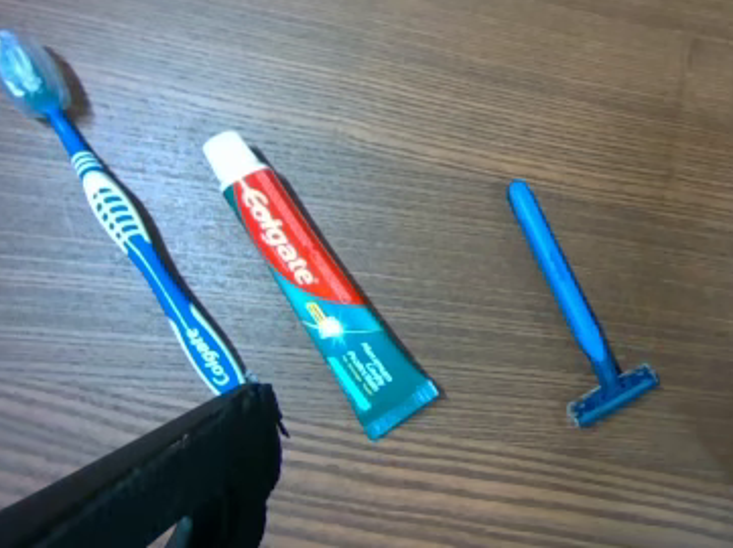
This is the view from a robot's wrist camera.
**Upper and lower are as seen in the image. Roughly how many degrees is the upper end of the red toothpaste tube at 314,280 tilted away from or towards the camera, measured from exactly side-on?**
Away from the camera by 7°

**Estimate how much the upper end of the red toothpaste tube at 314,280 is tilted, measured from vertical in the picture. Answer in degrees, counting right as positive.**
-34

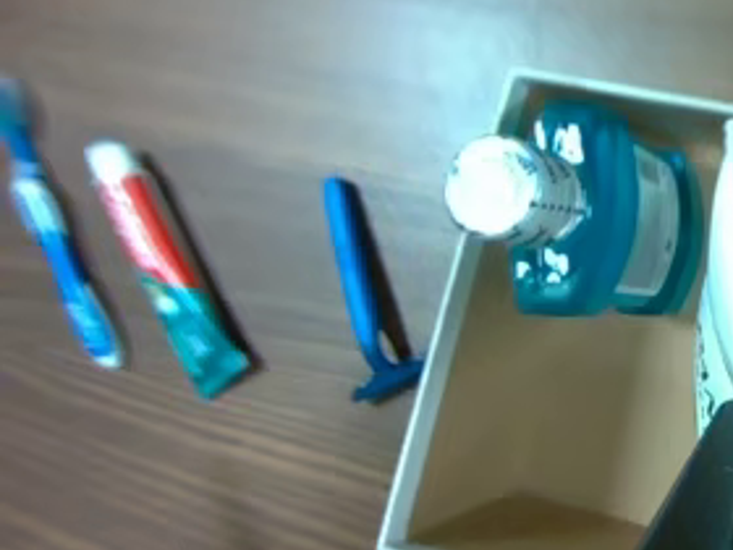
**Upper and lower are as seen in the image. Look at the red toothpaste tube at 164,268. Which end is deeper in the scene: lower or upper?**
The upper end

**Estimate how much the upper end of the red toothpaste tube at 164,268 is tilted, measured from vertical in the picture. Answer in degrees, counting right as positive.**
-27

